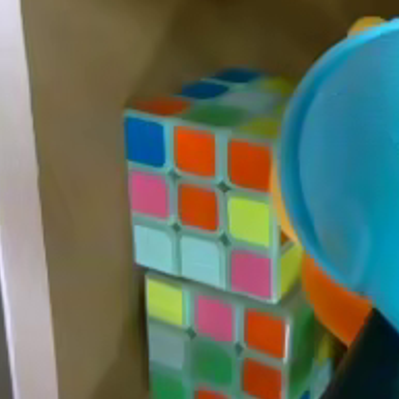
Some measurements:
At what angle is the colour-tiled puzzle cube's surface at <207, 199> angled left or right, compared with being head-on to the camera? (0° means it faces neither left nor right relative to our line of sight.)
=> Left by 41°
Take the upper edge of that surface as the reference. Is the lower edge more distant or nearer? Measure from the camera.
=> More distant
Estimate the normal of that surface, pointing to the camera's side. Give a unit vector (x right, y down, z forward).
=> (-0.61, 0.39, -0.69)
